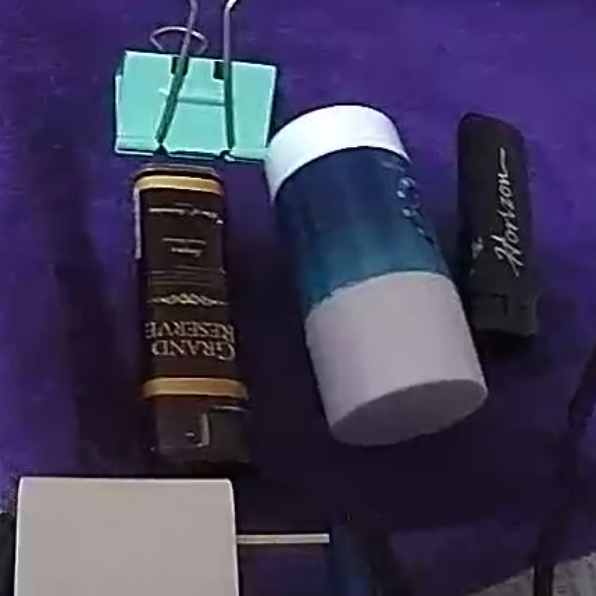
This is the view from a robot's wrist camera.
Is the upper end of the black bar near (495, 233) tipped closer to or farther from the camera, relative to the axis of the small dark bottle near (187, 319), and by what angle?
9° farther from the camera

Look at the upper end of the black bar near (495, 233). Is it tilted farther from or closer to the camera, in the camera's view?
Farther from the camera

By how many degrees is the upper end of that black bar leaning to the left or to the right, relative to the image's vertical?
3° to the left

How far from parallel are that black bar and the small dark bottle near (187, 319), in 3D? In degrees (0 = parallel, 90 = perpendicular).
15°

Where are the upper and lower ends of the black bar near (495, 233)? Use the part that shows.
(486, 113) and (498, 353)

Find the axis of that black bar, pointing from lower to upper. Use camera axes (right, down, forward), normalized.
x=0.11, y=-0.82, z=0.57

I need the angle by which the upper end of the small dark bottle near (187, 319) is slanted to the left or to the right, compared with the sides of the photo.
5° to the left

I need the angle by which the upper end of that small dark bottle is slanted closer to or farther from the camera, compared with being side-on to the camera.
30° farther from the camera

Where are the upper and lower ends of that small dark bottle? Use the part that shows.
(171, 162) and (202, 477)

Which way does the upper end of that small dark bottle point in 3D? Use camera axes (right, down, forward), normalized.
x=-0.15, y=-0.86, z=0.49

